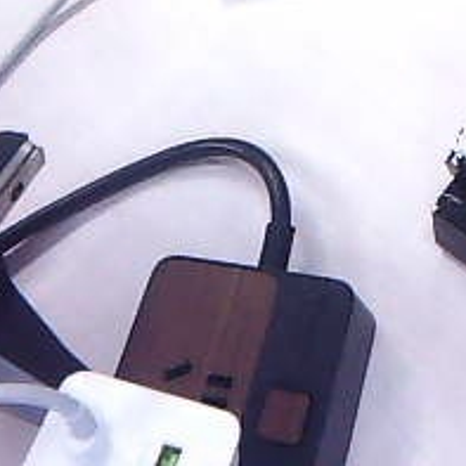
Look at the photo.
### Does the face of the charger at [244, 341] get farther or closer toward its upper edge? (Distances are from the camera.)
Farther.

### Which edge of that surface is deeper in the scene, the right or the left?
Left.

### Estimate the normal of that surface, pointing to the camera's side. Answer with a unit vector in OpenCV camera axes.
[-0.30, -0.36, -0.88]

